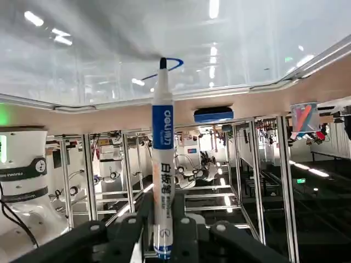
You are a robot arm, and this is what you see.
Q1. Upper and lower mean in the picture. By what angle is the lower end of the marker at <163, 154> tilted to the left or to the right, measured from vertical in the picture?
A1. 0°

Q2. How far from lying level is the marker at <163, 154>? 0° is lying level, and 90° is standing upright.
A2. 81°

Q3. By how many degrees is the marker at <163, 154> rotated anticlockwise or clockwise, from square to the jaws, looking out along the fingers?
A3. 0°

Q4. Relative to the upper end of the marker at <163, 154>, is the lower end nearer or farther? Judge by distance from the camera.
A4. farther

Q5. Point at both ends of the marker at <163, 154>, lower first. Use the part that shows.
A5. <163, 259> and <162, 57>

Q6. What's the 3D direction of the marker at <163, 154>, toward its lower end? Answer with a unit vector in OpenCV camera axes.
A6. [0.00, 1.00, 0.09]

